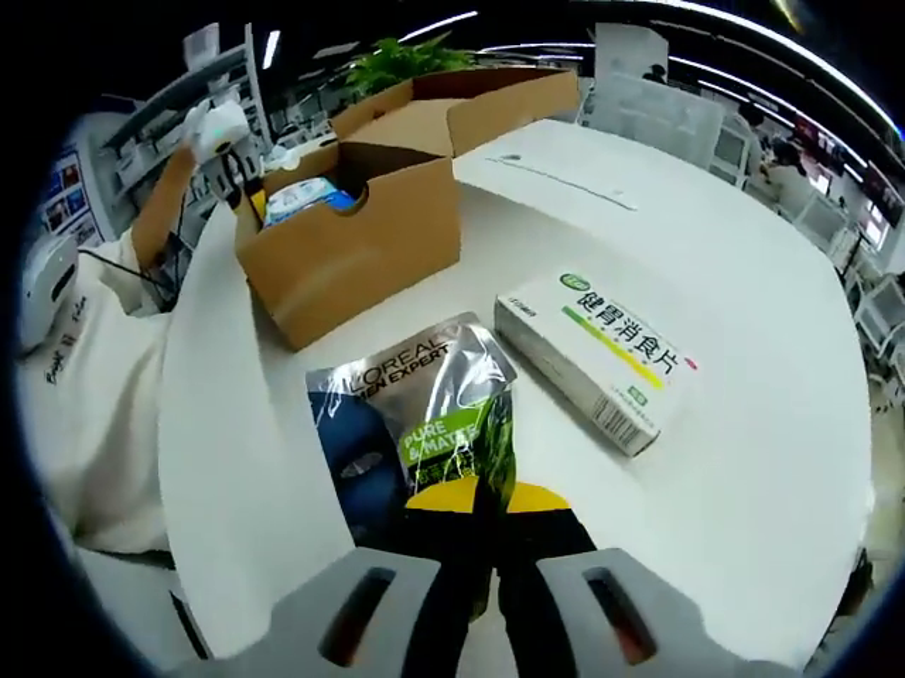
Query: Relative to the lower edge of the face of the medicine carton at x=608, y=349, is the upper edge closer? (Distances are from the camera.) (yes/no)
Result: No.
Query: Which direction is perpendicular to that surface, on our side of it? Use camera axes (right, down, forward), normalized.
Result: x=-0.11, y=-0.65, z=-0.75
